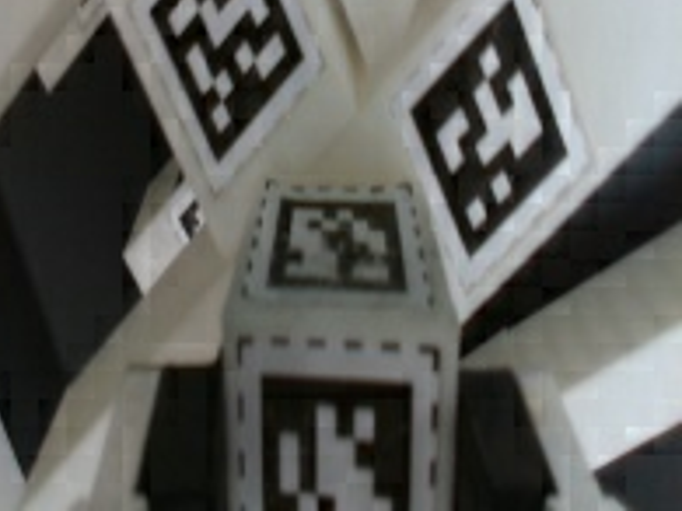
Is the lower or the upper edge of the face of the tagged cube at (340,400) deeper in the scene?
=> Lower.
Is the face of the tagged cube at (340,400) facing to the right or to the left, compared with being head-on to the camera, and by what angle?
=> Right by 2 deg.
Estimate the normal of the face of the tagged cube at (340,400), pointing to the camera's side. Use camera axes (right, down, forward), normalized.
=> (0.03, 0.39, -0.92)
